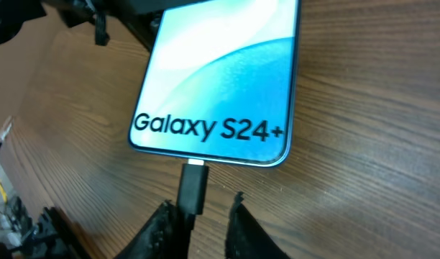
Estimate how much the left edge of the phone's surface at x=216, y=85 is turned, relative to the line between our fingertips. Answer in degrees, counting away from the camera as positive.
18
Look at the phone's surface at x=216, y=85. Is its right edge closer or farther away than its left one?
closer
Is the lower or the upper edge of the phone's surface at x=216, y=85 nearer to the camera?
lower
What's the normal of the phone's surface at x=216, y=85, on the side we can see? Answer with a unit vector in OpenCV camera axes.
(-0.26, -0.31, -0.92)
